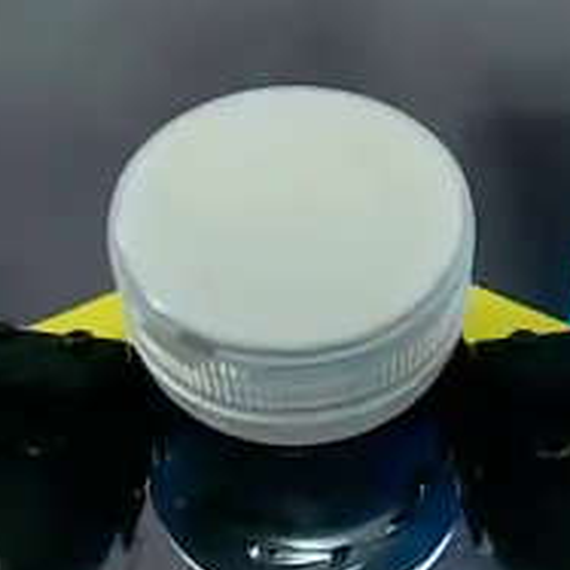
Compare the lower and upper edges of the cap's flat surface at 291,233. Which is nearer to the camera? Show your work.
Normal (right, down, forward): x=-0.03, y=-0.45, z=-0.89
Result: Lower
